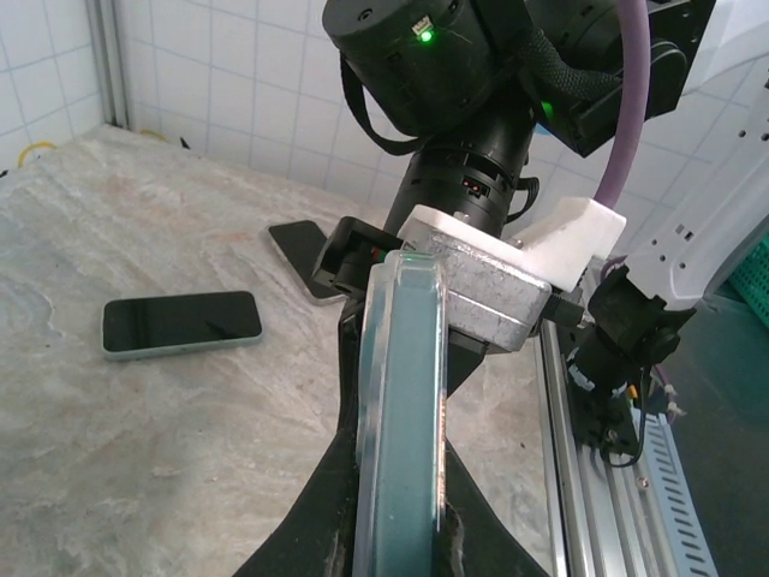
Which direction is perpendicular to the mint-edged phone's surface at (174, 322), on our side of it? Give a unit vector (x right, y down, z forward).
x=0.25, y=-0.73, z=-0.64

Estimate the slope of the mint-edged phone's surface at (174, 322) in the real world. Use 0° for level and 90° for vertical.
1 degree

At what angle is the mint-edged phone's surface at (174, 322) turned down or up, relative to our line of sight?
up by 43 degrees

